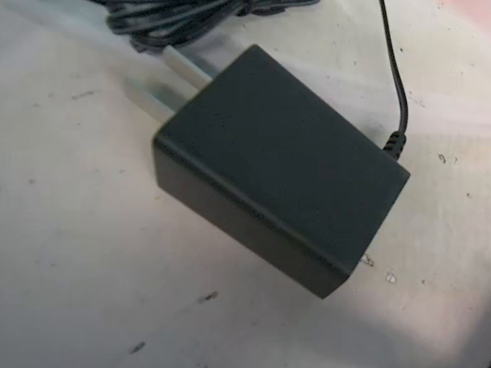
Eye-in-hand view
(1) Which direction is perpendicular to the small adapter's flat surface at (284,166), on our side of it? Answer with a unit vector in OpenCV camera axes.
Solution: [0.09, -0.38, -0.92]
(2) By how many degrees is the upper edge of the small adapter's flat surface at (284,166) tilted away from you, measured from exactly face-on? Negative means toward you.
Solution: 25
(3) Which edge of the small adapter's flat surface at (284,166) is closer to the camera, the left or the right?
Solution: left
